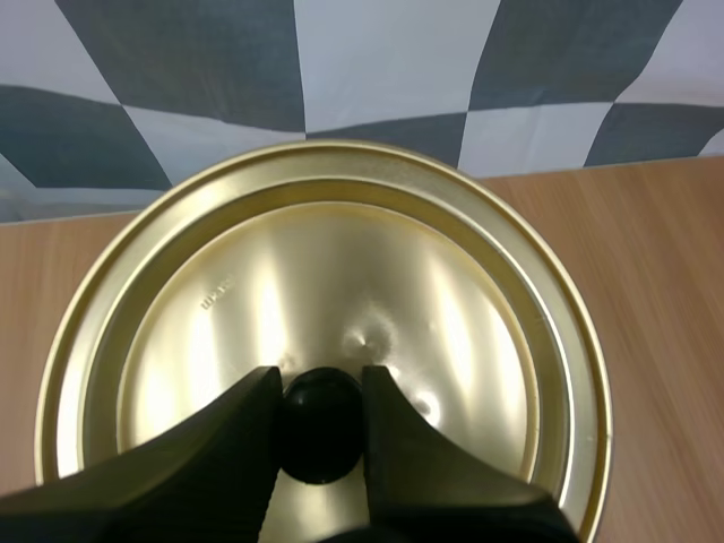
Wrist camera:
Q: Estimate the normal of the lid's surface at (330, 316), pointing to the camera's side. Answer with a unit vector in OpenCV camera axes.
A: (0.01, -0.17, -0.98)
